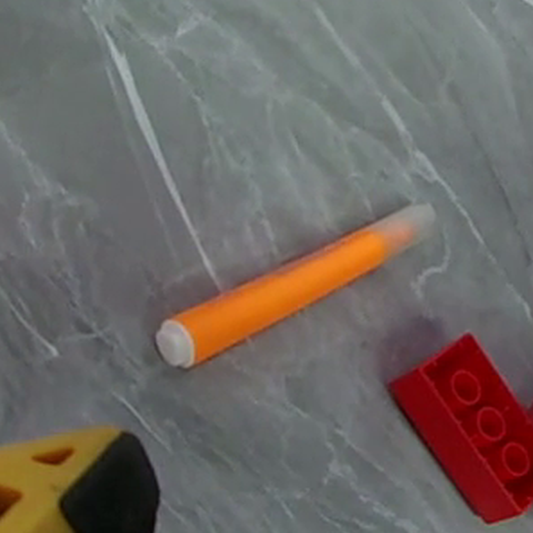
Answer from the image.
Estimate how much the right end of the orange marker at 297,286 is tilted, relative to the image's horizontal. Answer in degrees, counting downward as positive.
-27
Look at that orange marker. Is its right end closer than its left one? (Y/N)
N
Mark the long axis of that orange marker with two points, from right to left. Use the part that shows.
435,214 and 160,354
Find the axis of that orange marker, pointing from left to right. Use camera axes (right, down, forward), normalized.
x=0.72, y=-0.34, z=0.60
